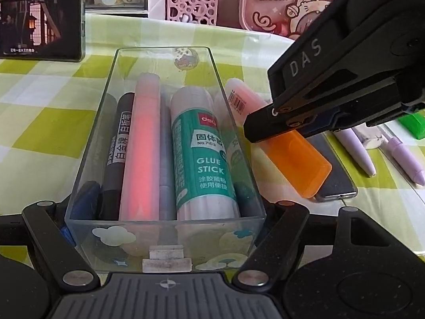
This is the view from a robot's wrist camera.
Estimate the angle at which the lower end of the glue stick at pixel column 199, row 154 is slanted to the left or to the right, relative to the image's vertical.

10° right

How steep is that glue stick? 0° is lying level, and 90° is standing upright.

0°

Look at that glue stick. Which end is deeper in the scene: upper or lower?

upper

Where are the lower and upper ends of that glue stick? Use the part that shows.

column 210, row 222 and column 186, row 86

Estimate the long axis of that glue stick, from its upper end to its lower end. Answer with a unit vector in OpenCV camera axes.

x=0.15, y=0.68, z=-0.72

